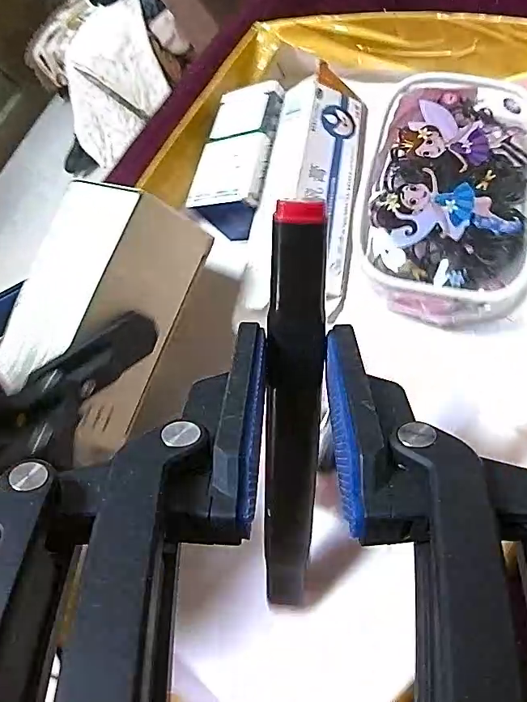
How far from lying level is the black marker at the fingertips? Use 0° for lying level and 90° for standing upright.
33 degrees
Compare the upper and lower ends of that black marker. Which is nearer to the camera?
upper
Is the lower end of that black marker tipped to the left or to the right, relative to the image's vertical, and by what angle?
left by 2 degrees
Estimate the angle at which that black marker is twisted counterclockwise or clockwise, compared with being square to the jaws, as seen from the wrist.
CW by 1 degree
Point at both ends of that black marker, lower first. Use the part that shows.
x=286, y=608 and x=299, y=199
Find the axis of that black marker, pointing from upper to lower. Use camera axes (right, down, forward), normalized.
[-0.01, 0.94, 0.34]
